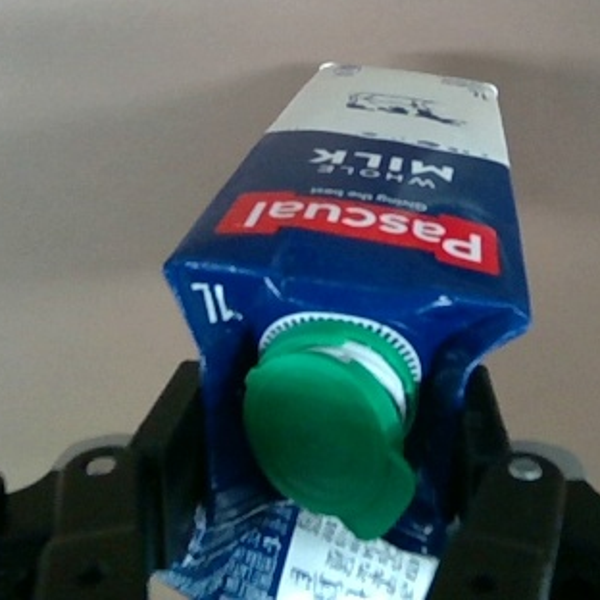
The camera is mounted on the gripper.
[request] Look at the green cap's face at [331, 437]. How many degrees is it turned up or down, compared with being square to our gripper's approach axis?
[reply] down by 9 degrees
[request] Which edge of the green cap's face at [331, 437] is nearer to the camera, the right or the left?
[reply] the right edge
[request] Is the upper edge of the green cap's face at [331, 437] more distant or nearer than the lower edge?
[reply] nearer
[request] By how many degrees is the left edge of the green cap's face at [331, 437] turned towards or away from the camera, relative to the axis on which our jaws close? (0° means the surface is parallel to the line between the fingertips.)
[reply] away from the camera by 18 degrees
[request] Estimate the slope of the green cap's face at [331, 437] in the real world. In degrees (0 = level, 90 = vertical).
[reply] 15 degrees
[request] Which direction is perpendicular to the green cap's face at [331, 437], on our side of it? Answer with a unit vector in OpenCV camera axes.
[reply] [-0.39, 0.41, -0.82]
